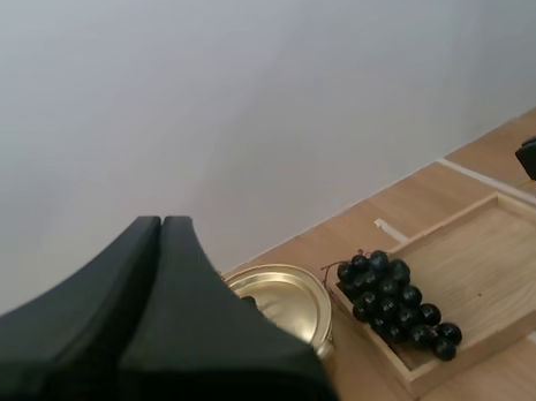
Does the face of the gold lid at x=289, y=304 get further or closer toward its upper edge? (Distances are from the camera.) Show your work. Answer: Normal (right, down, forward): x=-0.23, y=-0.85, z=-0.47
Result: Further.
